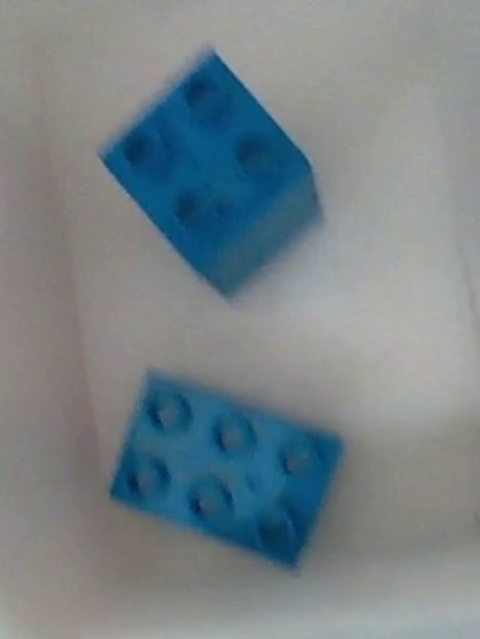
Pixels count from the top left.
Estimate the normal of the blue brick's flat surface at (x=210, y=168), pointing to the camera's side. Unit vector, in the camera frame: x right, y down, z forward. x=-0.15, y=0.01, z=-0.99
